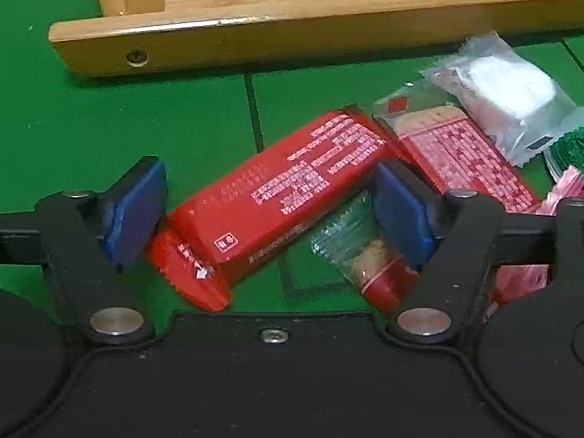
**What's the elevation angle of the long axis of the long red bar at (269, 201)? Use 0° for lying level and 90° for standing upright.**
2°

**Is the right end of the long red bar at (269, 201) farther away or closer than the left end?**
farther away

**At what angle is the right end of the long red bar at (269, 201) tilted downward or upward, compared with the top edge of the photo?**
37° upward

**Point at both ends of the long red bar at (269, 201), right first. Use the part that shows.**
(371, 119) and (164, 278)

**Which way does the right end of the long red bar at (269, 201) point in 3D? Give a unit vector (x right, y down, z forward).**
[0.73, -0.60, 0.34]

